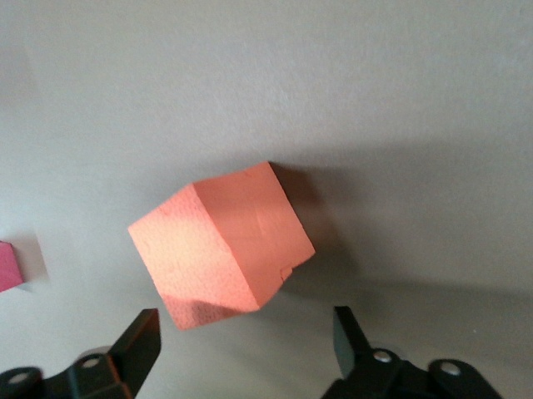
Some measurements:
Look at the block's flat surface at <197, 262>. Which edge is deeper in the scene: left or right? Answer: The left edge
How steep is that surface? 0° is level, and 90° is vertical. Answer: 2 deg
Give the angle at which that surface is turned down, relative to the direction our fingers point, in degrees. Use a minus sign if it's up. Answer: 8
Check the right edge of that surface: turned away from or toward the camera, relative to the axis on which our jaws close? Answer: Toward the camera
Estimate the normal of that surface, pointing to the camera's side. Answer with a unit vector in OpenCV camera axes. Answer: (-0.53, 0.21, -0.82)
